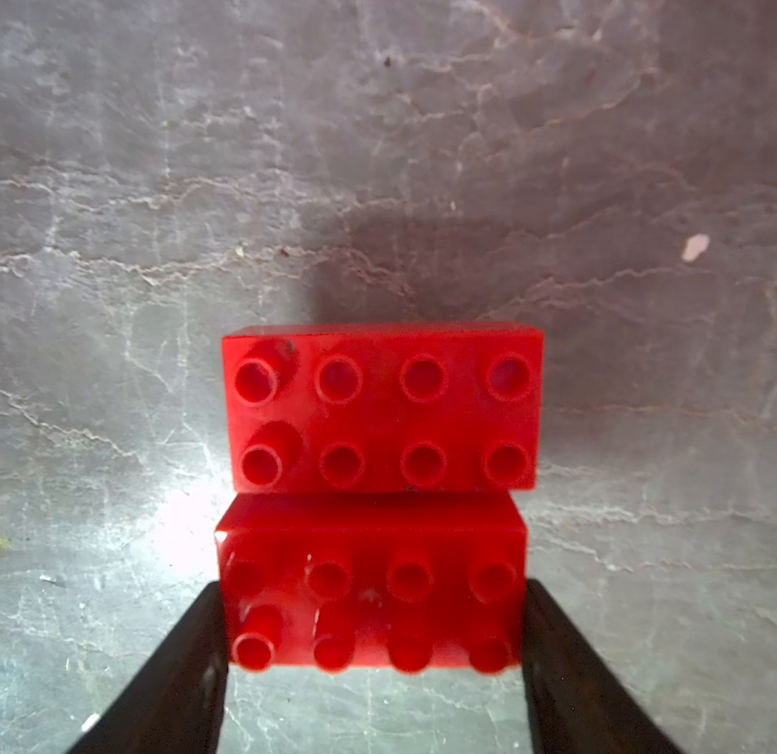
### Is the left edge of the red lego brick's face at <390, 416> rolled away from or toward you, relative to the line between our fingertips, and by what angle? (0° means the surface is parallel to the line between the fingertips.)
2° away

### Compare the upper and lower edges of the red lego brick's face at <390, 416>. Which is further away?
lower

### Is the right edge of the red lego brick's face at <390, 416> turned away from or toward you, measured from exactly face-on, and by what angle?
0°

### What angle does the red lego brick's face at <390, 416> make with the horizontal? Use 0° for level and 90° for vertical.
4°

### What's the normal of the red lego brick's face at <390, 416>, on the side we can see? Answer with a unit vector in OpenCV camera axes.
x=-0.01, y=0.15, z=-0.99

